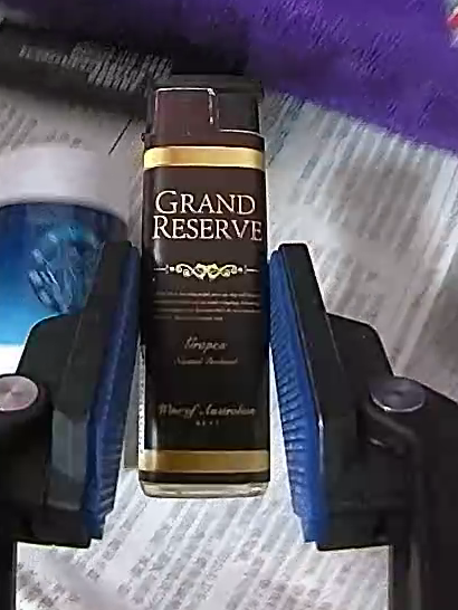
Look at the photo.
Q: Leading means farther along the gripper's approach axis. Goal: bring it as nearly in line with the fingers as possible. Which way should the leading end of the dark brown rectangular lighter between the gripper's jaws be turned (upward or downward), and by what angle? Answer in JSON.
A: {"turn": "down", "degrees": 47}
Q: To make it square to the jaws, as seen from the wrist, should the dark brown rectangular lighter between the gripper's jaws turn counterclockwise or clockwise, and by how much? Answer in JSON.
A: {"turn": "CW", "degrees": 3}
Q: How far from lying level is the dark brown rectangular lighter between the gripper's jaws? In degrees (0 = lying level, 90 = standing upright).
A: 1 degree
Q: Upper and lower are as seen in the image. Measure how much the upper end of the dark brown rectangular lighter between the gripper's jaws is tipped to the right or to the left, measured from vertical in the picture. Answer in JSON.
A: {"direction": "left", "degrees": 2}
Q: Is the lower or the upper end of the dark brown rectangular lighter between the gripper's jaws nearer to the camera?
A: Lower
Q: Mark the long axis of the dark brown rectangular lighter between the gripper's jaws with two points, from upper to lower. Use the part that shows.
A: <195, 75> and <212, 498>
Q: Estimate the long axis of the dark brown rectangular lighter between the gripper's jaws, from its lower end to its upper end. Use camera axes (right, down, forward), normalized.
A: x=-0.05, y=-0.98, z=0.17
